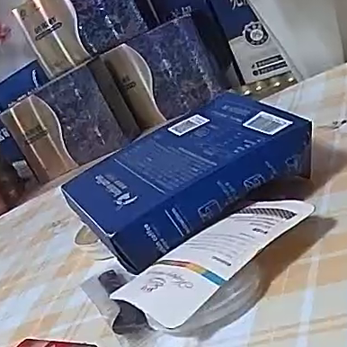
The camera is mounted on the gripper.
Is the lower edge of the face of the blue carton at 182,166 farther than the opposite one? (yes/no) No.
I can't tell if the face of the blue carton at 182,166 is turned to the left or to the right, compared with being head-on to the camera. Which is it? To the left.
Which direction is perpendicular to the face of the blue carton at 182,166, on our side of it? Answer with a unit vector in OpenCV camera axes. [-0.33, -0.84, -0.42]
